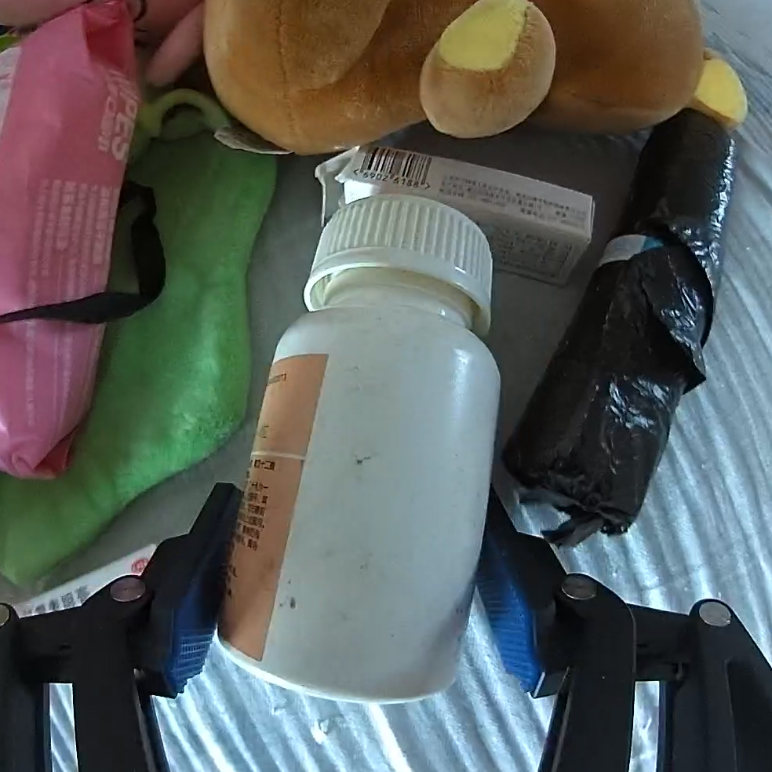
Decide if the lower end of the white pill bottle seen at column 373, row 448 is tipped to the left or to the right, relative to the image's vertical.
To the left.

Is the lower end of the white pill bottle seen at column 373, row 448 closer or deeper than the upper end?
Closer.

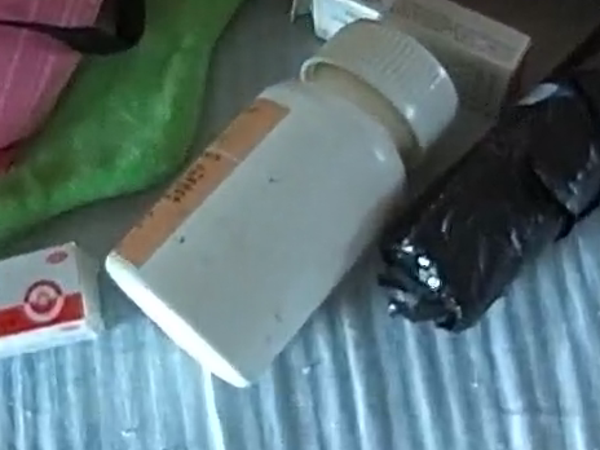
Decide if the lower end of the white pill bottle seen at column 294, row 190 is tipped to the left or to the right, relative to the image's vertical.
To the left.

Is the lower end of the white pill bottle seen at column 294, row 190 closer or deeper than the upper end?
Closer.

